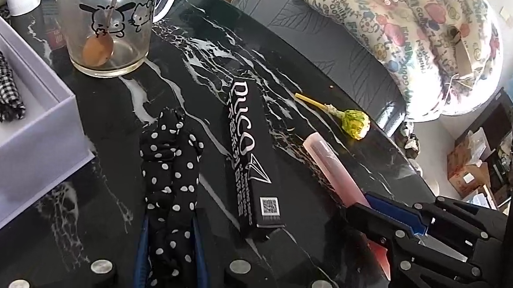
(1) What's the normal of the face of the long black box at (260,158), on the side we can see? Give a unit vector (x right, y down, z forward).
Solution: x=0.33, y=-0.57, z=-0.75
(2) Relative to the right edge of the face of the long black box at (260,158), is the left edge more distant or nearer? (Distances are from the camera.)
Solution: Nearer
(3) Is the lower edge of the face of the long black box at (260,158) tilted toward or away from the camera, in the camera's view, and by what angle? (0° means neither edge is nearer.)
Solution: 35° toward
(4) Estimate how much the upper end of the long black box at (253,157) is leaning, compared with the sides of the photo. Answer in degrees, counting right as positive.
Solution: -6
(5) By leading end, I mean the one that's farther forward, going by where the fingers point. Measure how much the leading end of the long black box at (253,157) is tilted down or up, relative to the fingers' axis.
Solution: 41° up
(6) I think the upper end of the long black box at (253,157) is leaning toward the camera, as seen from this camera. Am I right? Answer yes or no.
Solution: No
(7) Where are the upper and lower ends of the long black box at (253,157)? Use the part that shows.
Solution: (242,77) and (259,237)
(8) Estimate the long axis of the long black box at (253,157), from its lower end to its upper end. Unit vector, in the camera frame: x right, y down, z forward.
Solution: x=-0.11, y=-0.83, z=0.55
